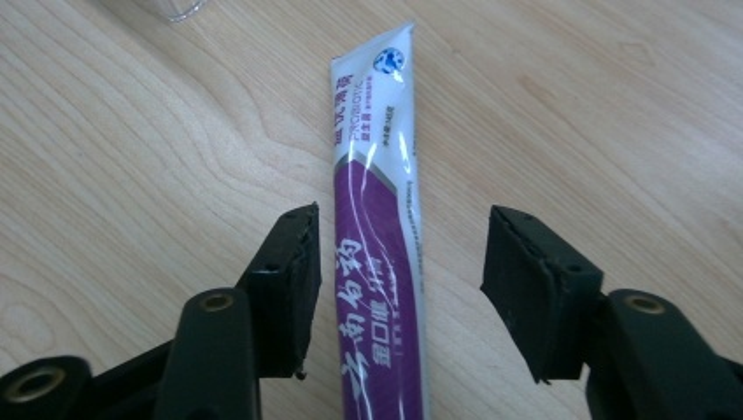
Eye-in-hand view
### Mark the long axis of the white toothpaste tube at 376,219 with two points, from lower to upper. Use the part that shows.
384,418 and 367,25

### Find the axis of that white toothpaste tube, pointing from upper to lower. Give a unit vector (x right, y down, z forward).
[0.04, 0.98, -0.20]

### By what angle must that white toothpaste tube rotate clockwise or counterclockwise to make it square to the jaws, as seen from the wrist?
turn it CW by 3°

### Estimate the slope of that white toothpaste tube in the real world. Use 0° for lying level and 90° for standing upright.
3°

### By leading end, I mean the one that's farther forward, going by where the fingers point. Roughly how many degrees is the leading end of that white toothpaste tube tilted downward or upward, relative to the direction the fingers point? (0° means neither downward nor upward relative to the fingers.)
up by 60°

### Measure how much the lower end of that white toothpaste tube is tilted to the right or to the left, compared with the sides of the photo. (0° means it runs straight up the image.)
right by 2°

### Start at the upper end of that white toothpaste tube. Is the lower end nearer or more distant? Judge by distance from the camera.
nearer

